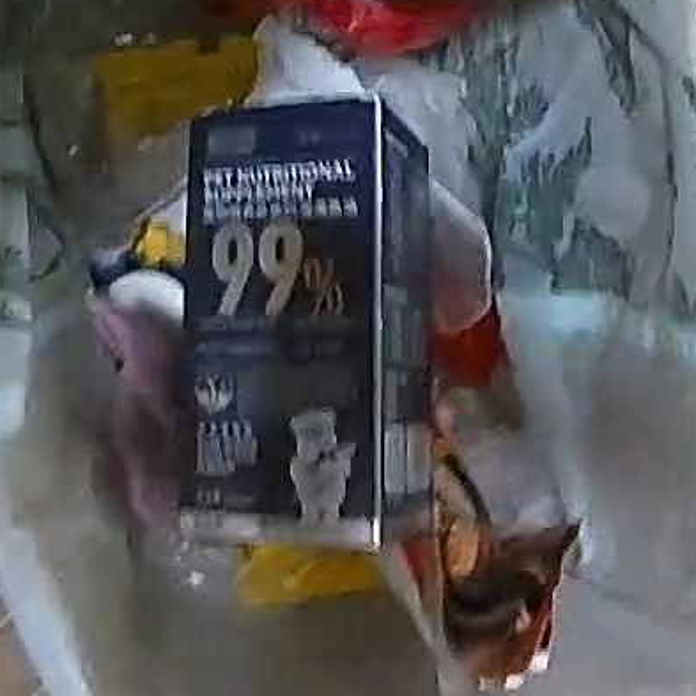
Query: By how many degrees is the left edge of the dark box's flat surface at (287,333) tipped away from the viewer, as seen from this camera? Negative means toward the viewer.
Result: 18
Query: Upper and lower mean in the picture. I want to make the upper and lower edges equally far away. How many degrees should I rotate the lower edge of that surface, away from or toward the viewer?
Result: Turn it away from the viewer by 4 deg.
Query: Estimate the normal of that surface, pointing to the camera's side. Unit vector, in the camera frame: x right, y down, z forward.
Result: (-0.26, -0.06, -0.96)
